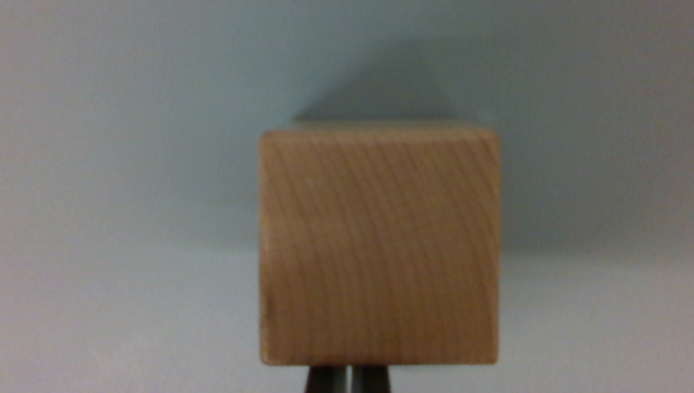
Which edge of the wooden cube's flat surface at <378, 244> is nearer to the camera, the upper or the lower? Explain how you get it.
Normal (right, down, forward): [-0.03, 0.16, -0.99]
Result: upper

